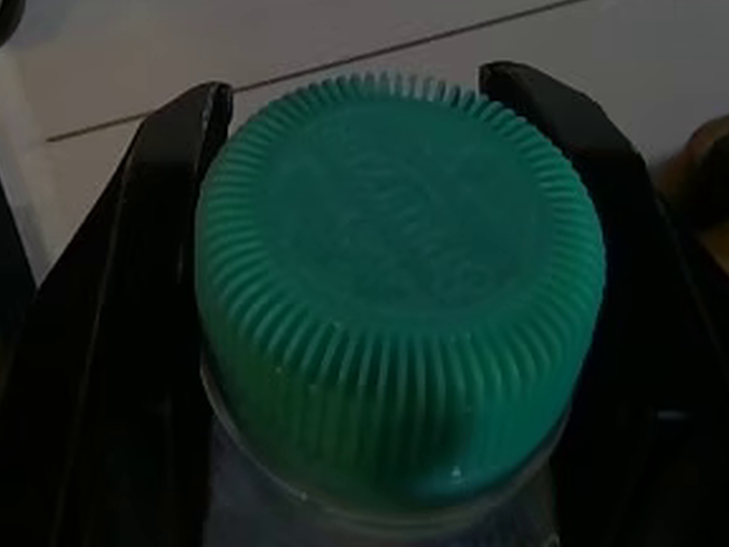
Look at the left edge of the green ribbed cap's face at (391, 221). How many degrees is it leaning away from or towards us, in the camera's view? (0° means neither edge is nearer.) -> 6 degrees towards
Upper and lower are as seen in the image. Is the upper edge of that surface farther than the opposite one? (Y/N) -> Y
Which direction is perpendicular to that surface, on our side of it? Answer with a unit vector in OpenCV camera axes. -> x=0.07, y=-0.54, z=-0.84
